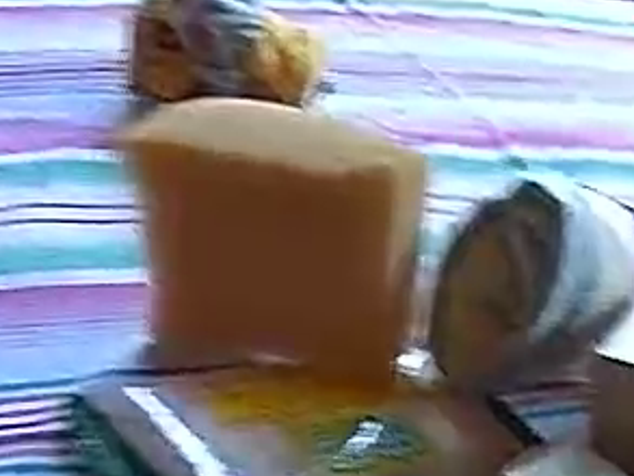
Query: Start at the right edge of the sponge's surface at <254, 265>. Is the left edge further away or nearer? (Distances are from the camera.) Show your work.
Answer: Normal (right, down, forward): (-0.40, 0.32, -0.86)
Result: Further away.
